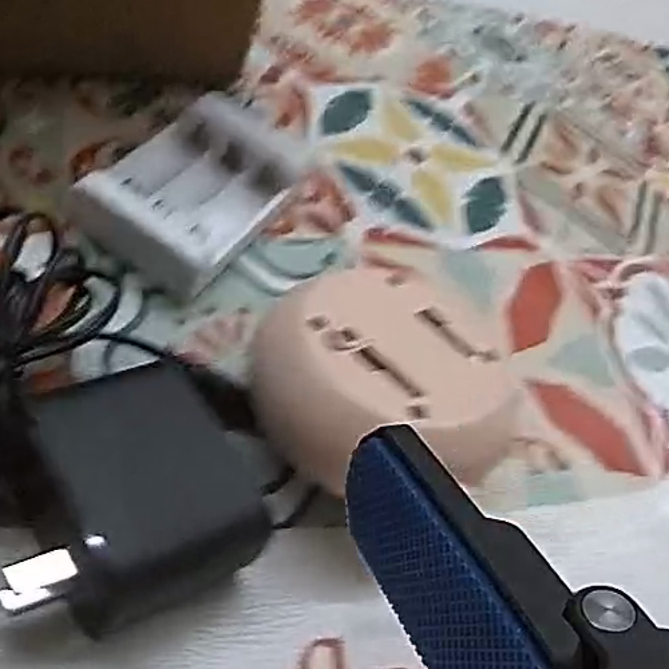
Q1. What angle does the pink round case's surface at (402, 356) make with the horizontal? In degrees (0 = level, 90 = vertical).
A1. 7°.

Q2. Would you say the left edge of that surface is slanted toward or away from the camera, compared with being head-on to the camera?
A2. Toward the camera.

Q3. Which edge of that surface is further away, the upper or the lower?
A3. The upper edge.

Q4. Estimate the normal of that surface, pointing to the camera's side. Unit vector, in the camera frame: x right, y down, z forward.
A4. (0.27, -0.70, -0.66)

